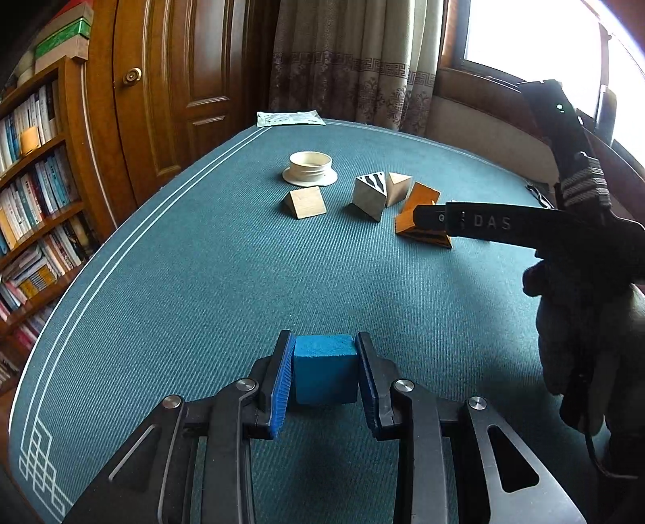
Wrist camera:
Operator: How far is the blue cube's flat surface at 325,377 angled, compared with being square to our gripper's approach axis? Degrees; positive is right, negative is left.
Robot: 0
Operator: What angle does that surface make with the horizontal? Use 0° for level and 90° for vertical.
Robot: 52 degrees
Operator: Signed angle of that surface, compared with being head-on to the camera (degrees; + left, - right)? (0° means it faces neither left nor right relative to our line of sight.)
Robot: -2
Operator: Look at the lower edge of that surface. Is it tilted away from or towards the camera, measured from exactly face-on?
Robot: away from the camera
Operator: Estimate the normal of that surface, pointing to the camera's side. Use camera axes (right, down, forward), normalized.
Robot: (0.02, 0.13, -0.99)
